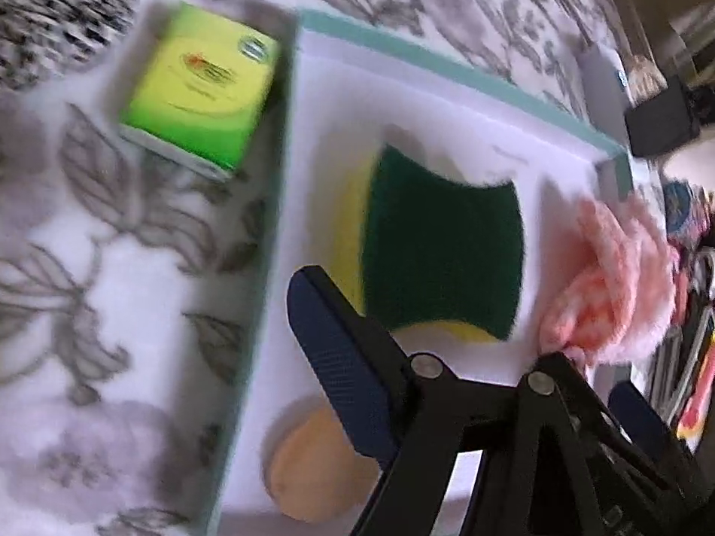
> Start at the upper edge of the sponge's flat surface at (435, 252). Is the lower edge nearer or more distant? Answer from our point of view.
Nearer.
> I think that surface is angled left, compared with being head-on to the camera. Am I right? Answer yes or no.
No.
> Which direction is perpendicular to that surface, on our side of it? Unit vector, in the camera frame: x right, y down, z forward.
(0.50, -0.07, -0.86)
